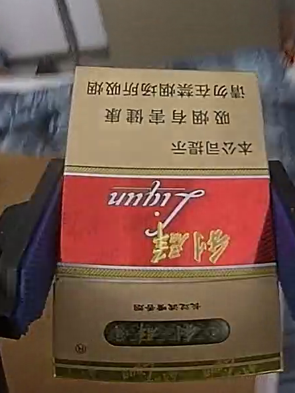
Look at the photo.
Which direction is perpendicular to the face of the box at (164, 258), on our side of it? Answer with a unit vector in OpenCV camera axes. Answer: [0.02, -0.10, -1.00]
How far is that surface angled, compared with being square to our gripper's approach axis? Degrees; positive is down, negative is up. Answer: -39
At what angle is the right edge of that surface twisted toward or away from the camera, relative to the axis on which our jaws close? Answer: away by 3°
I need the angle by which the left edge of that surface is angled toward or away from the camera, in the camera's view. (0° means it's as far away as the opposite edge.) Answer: toward by 3°
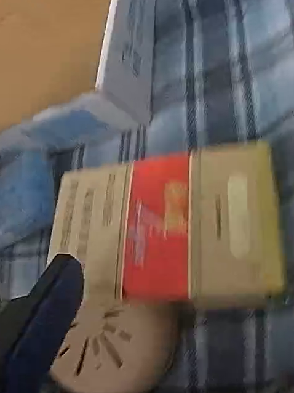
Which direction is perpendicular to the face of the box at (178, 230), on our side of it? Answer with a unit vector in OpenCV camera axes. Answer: [-0.38, -0.39, -0.84]
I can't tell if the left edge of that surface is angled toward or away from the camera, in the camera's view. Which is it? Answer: away
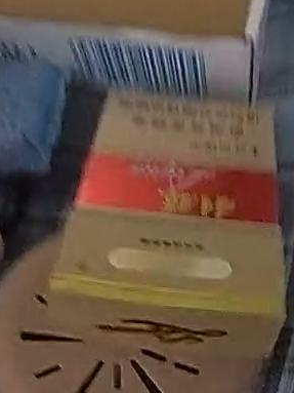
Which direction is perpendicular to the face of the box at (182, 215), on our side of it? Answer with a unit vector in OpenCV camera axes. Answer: [0.07, -0.70, -0.71]
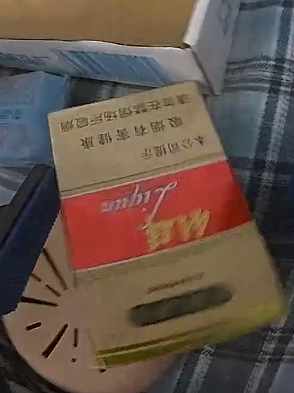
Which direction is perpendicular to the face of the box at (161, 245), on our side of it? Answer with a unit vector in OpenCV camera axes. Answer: [-0.08, -0.31, -0.95]
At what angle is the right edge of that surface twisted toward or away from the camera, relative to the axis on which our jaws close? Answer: toward by 1°
